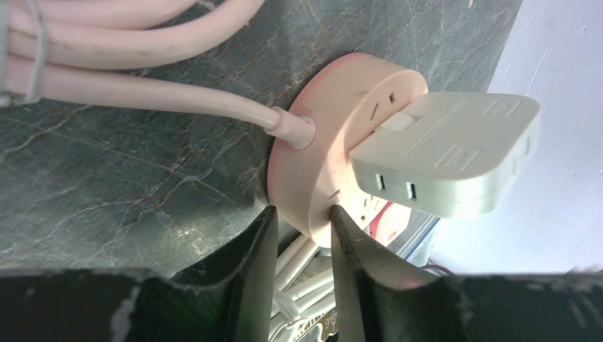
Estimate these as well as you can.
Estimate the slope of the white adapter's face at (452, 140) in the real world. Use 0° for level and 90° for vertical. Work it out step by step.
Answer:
Normal (right, down, forward): x=-0.30, y=-0.78, z=-0.54
Up: x=0.70, y=0.45, z=-0.55
Result: 75°.
